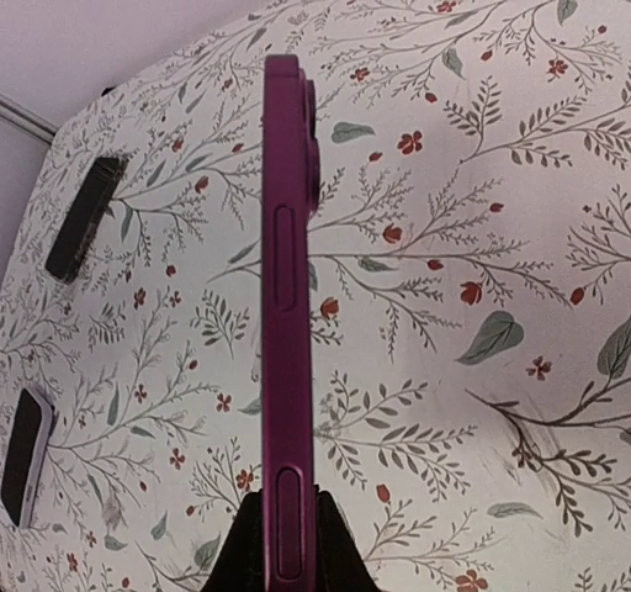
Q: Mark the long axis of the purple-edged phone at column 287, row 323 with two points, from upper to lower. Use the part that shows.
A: column 286, row 55 and column 286, row 591
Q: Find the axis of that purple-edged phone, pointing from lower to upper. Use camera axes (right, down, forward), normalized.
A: (-0.01, -0.98, 0.21)
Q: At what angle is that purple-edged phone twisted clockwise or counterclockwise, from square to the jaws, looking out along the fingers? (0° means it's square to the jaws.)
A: 2° CW
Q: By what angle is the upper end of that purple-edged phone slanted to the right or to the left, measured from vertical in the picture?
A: 0°
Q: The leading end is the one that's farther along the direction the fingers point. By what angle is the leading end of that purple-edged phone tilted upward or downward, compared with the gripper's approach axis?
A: 52° up
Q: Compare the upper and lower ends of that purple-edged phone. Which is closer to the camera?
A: lower
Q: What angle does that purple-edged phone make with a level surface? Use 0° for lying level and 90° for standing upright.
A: 7°
